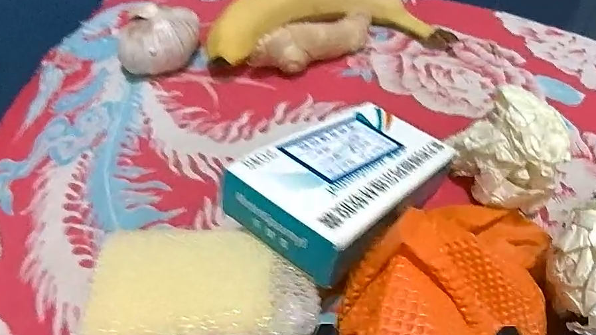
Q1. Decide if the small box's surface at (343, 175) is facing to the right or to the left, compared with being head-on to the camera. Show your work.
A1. Normal (right, down, forward): x=0.15, y=-0.80, z=-0.57
Result: right

